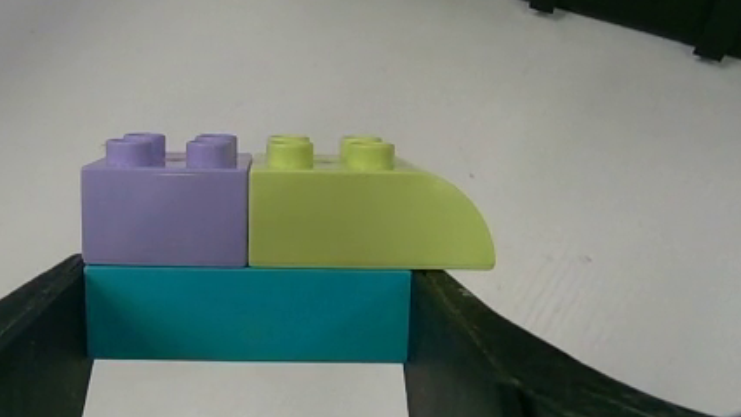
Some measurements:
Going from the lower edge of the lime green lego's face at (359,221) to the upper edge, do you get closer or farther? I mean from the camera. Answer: Closer
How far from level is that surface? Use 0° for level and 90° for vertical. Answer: 41 degrees
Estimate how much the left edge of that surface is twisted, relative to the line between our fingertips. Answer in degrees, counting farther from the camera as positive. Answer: 0
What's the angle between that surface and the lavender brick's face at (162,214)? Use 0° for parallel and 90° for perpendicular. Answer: 3 degrees
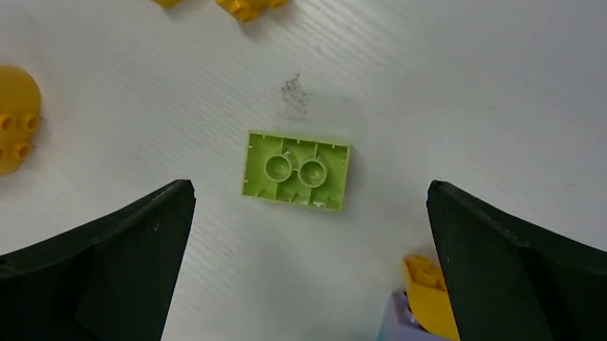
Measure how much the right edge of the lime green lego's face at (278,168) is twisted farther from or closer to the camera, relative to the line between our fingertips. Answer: 1 degree closer to the camera
